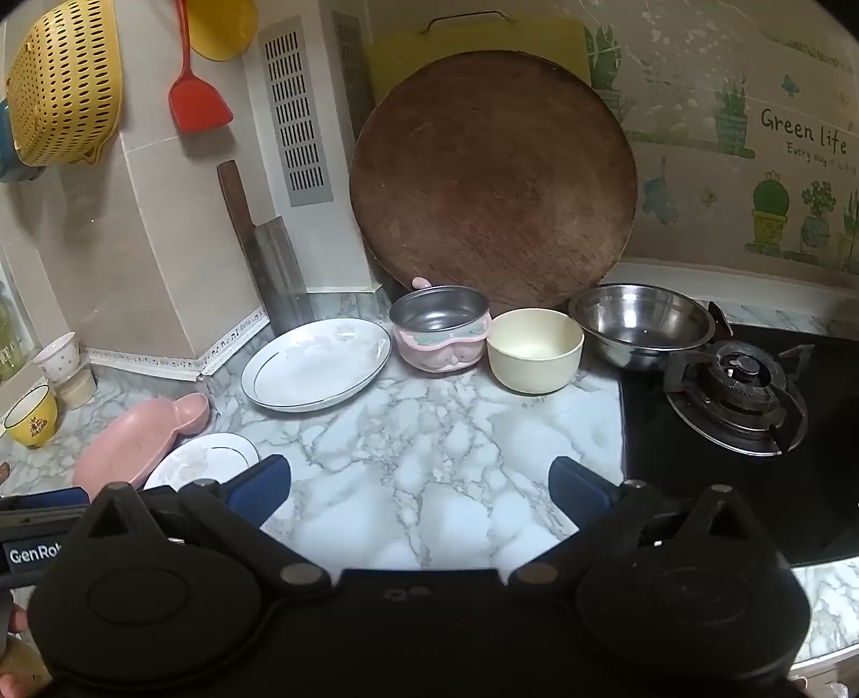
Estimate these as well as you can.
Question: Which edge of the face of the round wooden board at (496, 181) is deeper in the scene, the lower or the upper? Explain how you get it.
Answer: Normal (right, down, forward): (-0.20, 0.59, -0.79)
Result: lower

